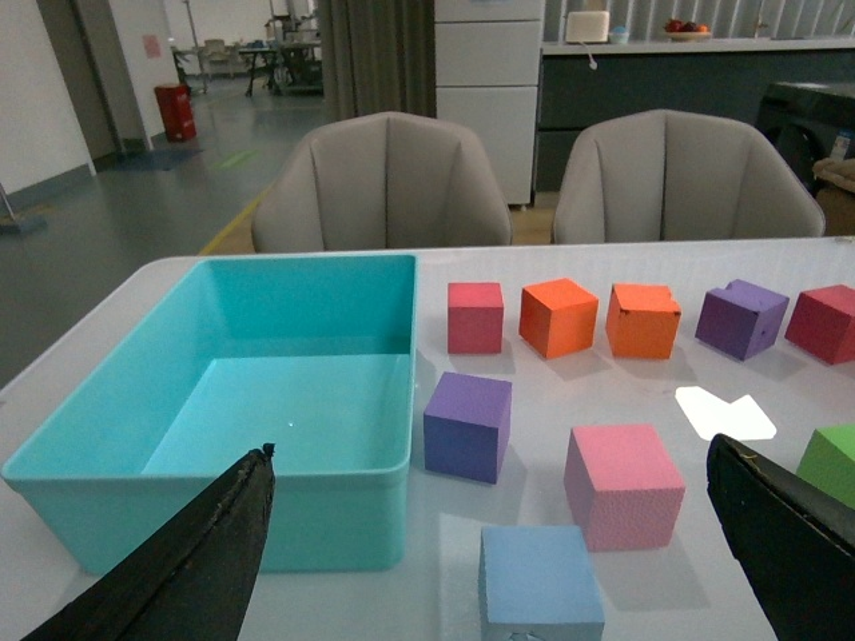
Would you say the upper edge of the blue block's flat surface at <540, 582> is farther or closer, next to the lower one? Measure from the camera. Farther
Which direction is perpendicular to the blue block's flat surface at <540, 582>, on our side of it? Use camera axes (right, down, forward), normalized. x=-0.03, y=-0.86, z=-0.51
